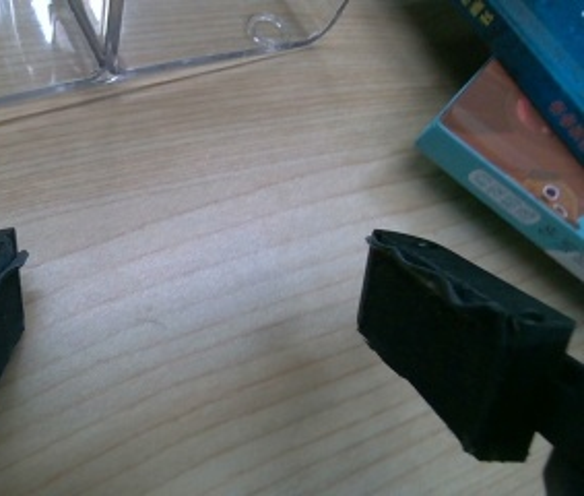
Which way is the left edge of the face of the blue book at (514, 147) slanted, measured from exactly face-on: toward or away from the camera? toward
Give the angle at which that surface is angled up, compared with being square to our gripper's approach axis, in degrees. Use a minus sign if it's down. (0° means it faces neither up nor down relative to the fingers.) 41
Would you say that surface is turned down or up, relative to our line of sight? up
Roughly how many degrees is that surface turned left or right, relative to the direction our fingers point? 10° right
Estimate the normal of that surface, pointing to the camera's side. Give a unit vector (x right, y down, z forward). [0.41, -0.37, -0.83]
